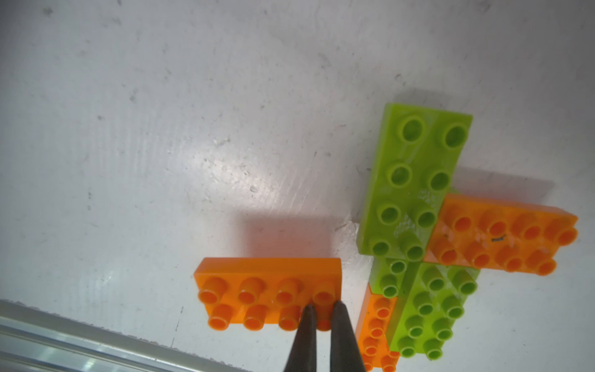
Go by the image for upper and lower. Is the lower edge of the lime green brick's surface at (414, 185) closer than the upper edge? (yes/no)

no

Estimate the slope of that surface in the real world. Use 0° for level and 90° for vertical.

3°

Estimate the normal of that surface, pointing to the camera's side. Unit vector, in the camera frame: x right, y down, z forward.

[-0.01, 0.32, -0.95]

